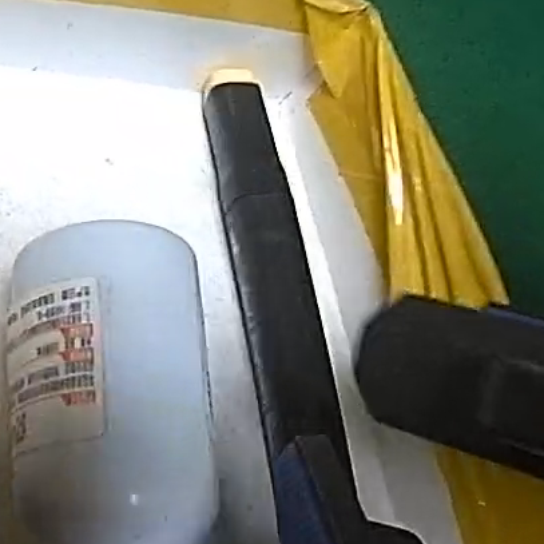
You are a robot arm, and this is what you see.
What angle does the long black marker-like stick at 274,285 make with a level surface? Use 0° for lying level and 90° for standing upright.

2 degrees

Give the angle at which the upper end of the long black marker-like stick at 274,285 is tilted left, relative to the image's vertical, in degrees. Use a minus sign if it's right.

14

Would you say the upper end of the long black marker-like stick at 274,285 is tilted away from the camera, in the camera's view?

yep

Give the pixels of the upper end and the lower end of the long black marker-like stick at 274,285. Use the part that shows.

222,82 and 320,489

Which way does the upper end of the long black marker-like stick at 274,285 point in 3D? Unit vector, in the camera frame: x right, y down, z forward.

x=-0.22, y=-0.90, z=0.38

